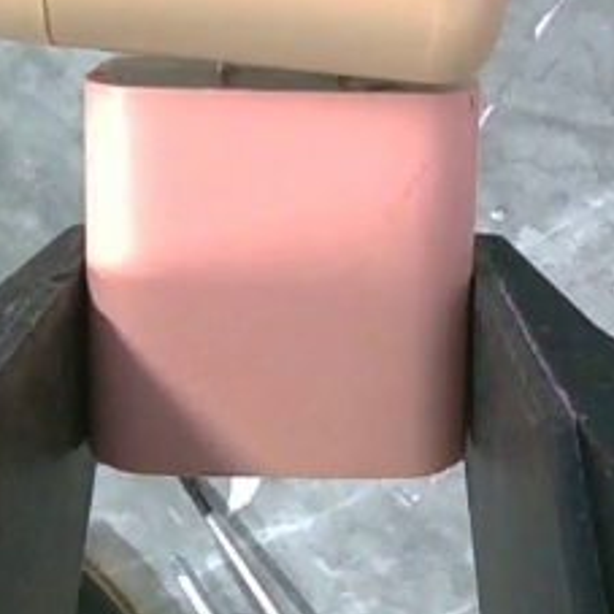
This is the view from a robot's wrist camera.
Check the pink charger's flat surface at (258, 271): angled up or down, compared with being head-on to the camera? Down.
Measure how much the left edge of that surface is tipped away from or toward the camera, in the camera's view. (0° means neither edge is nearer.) 4° away from the camera.
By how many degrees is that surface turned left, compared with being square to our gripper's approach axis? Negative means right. 0
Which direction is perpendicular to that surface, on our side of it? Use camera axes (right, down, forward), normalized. [-0.03, 0.30, -0.95]
